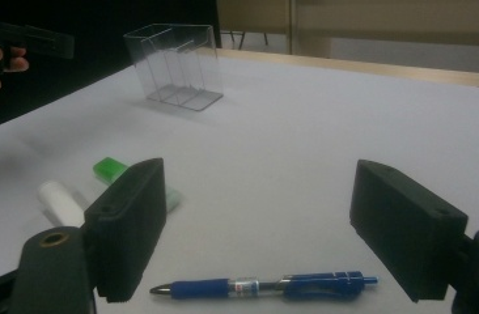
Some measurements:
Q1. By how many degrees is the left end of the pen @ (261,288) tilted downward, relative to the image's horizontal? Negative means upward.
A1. 1

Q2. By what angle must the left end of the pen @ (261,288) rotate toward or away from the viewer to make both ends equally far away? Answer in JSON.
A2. {"turn": "toward", "degrees": 3}

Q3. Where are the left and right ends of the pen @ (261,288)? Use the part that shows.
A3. (151,289) and (378,285)

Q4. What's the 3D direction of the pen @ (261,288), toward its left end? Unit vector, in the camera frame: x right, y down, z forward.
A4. (-0.99, 0.07, 0.10)

